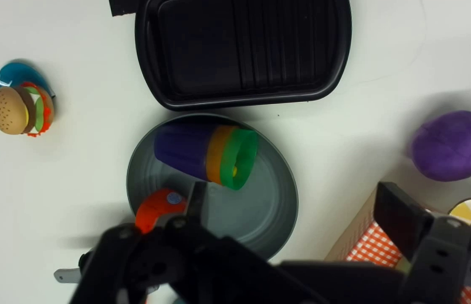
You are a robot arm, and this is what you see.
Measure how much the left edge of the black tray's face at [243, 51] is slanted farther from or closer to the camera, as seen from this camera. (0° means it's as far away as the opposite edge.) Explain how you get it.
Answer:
Normal (right, down, forward): [-0.21, 0.29, -0.93]
Result: farther by 11°
